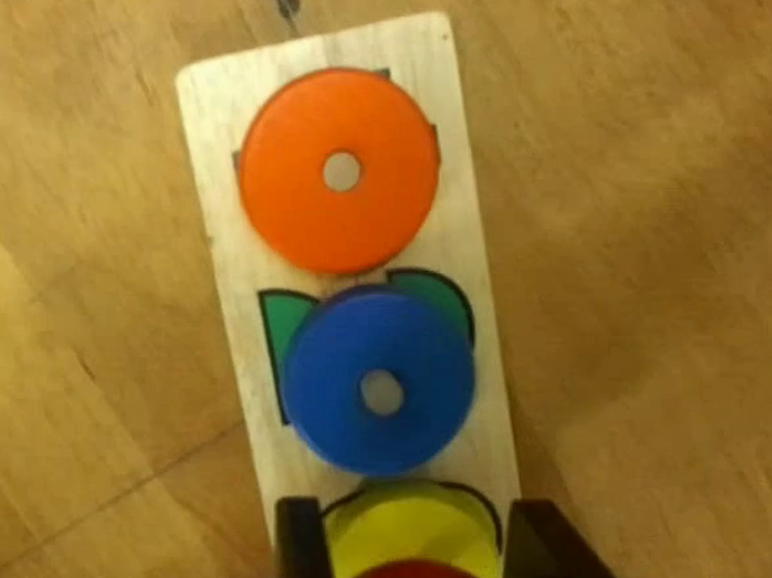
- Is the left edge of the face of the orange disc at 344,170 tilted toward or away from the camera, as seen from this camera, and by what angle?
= 5° toward
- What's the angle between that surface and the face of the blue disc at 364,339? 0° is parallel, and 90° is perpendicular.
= 4°
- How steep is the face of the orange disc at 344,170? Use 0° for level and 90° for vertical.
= 4°
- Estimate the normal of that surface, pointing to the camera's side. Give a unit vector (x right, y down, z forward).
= (0.12, 0.17, -0.98)
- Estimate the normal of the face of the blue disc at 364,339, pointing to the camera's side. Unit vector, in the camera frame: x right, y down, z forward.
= (0.07, 0.11, -0.99)
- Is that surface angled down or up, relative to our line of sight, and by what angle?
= 9° down
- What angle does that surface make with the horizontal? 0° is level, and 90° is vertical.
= 3°
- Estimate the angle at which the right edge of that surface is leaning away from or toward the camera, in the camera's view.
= 3° away
